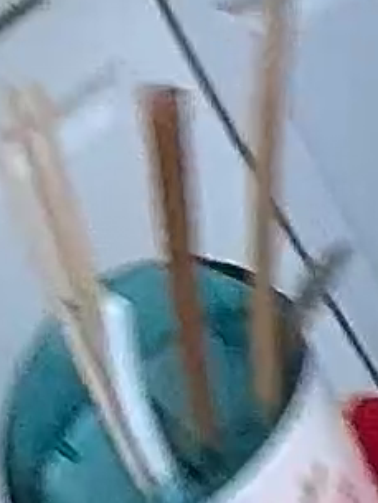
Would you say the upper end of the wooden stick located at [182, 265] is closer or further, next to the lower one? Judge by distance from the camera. closer
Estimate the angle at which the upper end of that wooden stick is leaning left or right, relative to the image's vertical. 7° left
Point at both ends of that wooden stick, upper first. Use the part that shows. [164, 83] and [209, 447]
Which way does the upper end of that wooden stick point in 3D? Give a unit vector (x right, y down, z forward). [-0.11, -0.85, -0.52]
